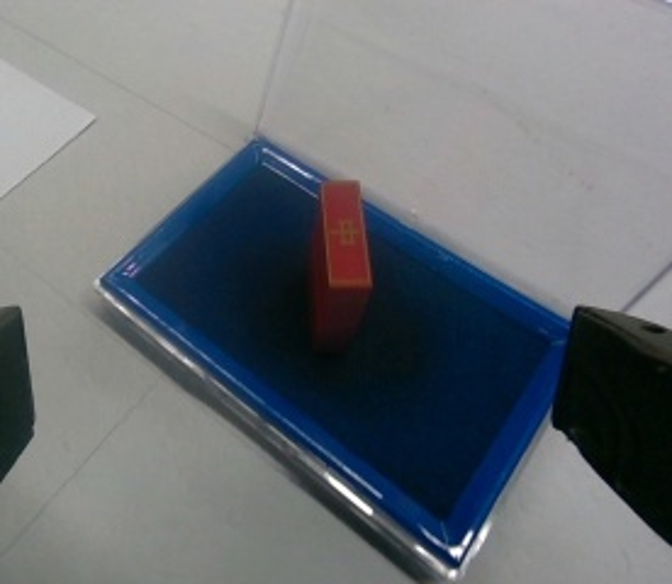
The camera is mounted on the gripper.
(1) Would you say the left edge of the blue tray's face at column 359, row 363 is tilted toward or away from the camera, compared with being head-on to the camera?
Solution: Toward
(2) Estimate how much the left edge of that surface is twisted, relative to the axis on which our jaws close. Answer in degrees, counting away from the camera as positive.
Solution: 2
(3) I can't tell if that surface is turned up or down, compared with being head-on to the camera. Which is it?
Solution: Up
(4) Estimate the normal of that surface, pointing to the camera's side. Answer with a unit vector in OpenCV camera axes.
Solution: (0.13, -0.47, -0.87)
